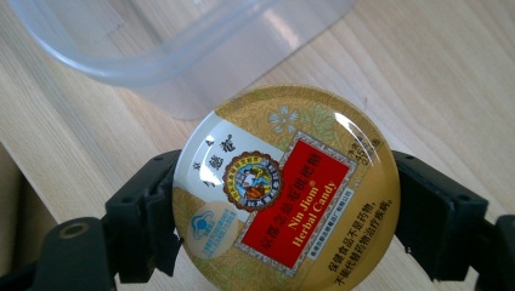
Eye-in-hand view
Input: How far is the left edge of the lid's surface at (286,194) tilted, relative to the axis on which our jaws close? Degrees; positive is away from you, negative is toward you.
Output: 2
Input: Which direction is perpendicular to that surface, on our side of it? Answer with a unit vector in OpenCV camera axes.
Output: (-0.02, 0.05, -1.00)
